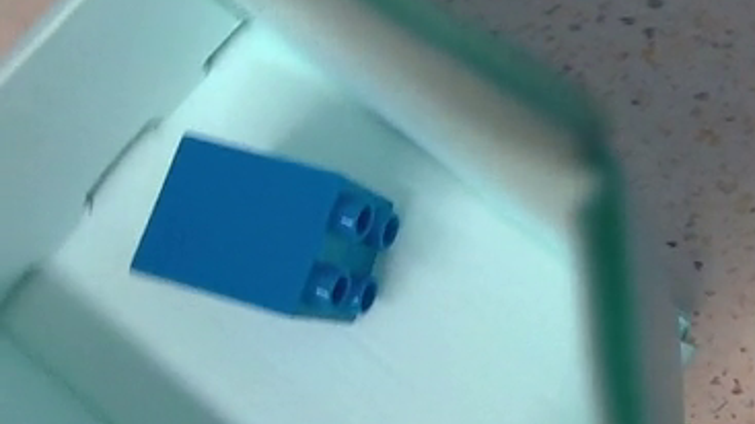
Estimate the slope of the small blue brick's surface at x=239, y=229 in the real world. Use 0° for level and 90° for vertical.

4 deg

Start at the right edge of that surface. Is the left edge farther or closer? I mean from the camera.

farther

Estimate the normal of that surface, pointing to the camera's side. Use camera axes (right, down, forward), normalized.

(-0.31, -0.09, -0.95)

